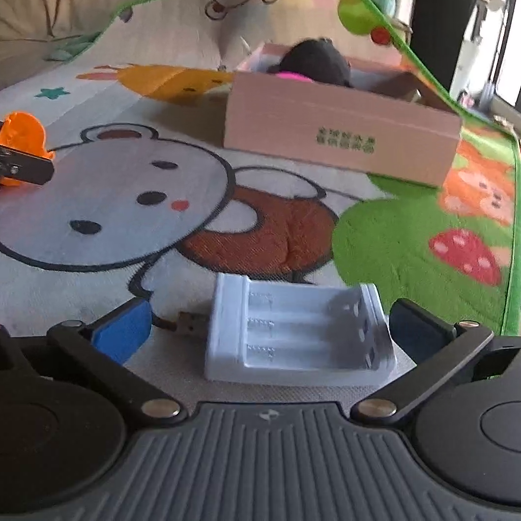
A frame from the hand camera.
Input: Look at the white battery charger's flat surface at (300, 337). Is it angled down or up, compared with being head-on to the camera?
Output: Up
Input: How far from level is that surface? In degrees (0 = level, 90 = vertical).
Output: 6°
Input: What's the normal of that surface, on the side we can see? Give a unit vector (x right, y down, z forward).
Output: (0.06, -0.69, -0.73)
